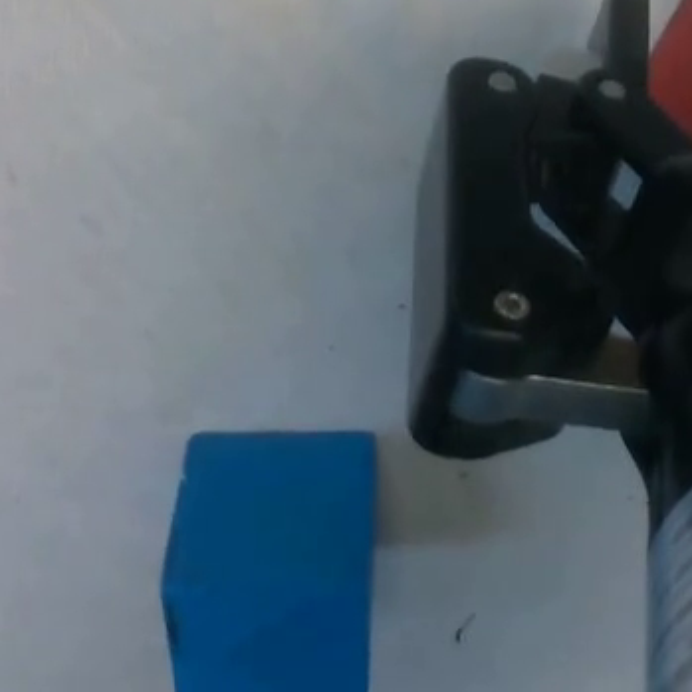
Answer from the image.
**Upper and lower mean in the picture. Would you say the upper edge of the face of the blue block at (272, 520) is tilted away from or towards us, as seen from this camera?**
away

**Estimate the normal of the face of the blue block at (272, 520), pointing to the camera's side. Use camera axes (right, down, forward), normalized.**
x=0.03, y=-0.68, z=-0.73

